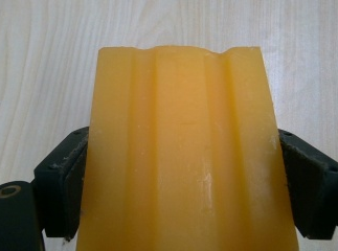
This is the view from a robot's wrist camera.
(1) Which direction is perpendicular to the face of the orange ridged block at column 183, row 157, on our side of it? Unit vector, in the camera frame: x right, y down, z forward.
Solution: x=0.03, y=-0.26, z=-0.96
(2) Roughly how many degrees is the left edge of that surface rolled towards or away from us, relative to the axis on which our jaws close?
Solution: away from us by 1°
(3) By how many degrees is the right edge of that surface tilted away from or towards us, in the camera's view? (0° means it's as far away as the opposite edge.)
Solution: away from us by 5°
